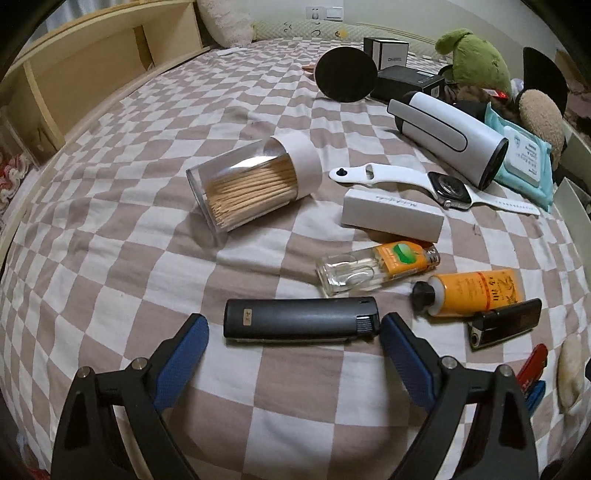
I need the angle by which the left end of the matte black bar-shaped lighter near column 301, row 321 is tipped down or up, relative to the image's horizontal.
2° down

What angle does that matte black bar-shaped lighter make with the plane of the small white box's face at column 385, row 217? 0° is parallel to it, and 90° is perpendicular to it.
24°

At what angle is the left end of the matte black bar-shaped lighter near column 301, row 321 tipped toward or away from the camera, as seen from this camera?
3° toward the camera

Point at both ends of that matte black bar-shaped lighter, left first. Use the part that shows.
column 223, row 321 and column 378, row 315

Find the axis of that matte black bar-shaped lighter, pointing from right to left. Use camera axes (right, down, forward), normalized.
[-1.00, 0.02, -0.03]

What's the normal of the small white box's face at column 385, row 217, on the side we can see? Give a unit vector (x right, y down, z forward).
[-0.37, 0.36, -0.86]

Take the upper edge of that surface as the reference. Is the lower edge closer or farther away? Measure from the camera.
Farther away

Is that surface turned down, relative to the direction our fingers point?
Yes

